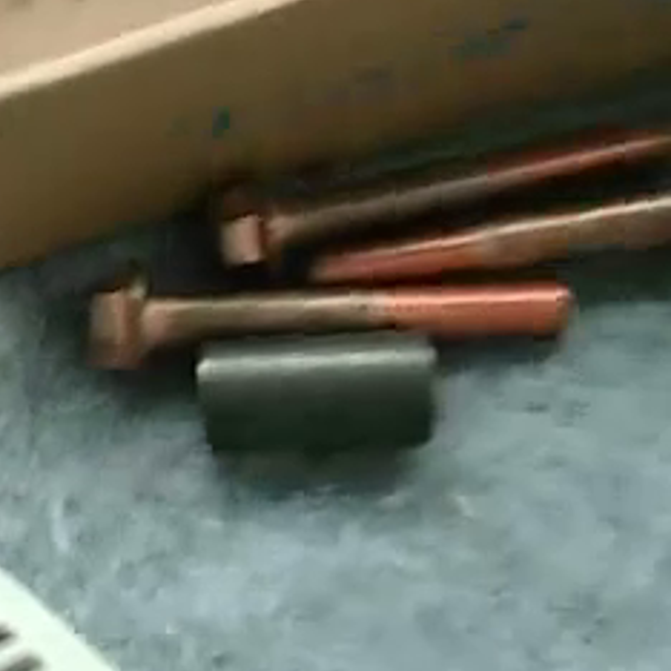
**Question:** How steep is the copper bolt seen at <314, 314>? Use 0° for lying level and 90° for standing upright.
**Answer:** 6°.

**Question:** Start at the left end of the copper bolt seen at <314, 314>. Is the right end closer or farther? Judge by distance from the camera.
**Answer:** Farther.

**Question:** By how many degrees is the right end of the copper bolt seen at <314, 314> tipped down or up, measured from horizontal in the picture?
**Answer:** Up by 2°.

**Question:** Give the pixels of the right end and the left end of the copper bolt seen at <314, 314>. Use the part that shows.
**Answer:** <572, 304> and <87, 323>

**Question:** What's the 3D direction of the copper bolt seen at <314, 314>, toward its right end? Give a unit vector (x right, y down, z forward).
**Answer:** x=0.98, y=-0.06, z=0.17

